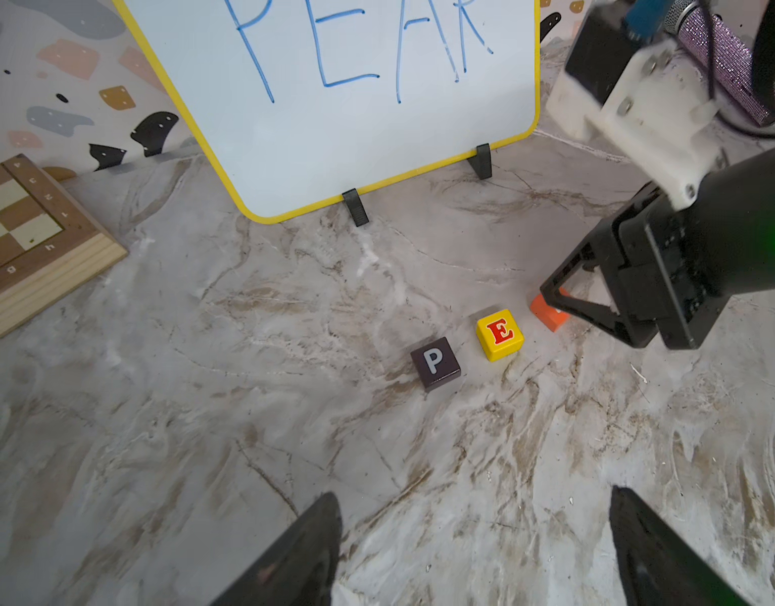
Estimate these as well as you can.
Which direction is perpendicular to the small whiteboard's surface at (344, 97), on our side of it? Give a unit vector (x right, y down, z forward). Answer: (0.26, 0.54, -0.80)
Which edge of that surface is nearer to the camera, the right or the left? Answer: left
